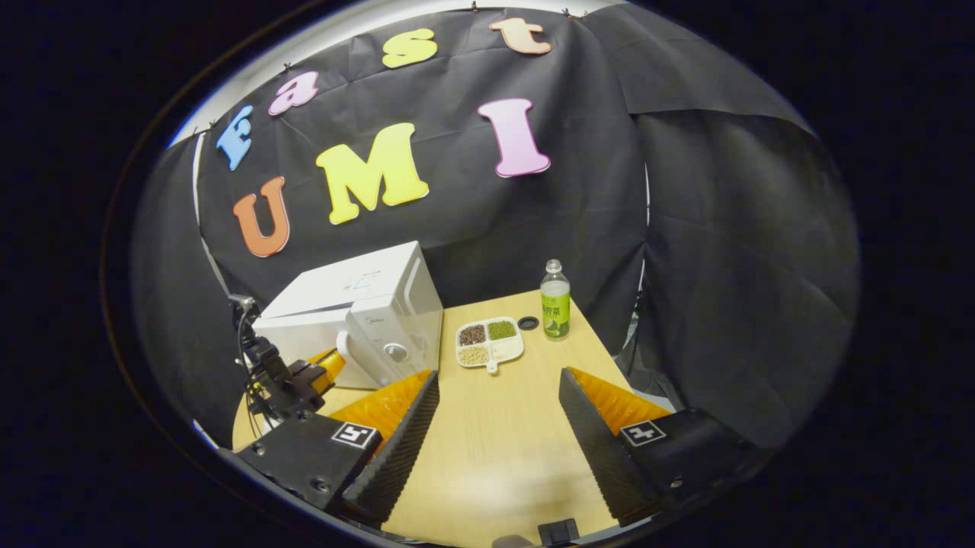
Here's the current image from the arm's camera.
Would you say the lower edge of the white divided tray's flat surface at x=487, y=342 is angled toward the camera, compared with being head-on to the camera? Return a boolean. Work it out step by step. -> Normal (right, down, forward): [-0.23, -0.85, -0.47]
Result: true
